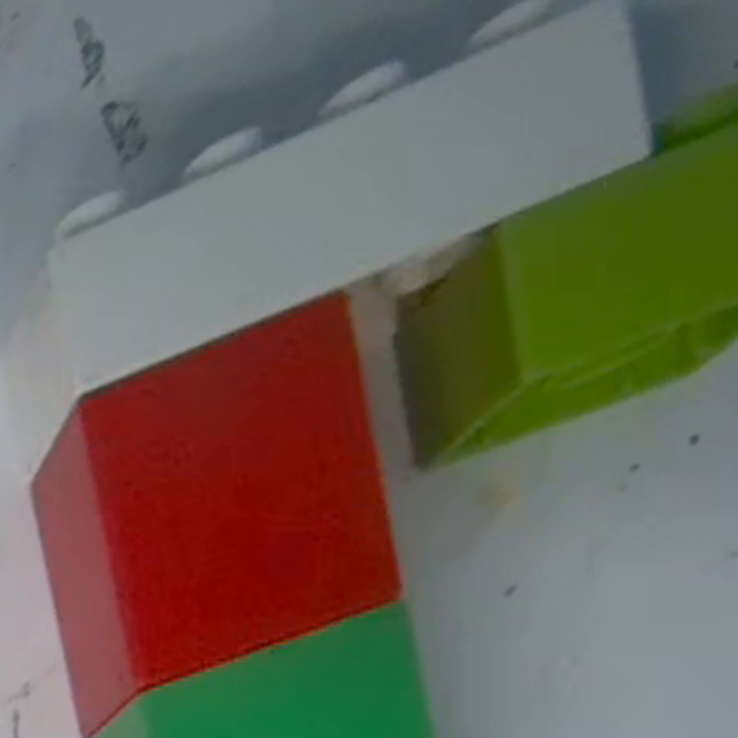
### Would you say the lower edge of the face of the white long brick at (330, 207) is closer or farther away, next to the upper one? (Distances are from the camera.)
closer

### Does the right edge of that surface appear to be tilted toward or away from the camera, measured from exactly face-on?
away from the camera

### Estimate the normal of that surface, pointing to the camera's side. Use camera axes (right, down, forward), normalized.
[0.26, -0.30, -0.92]

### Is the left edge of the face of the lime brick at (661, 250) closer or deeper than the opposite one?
closer

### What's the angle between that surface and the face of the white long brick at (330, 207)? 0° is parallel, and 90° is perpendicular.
2°

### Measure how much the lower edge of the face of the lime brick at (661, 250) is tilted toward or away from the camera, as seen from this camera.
21° toward the camera

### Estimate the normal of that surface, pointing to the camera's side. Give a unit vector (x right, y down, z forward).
[0.29, -0.32, -0.90]

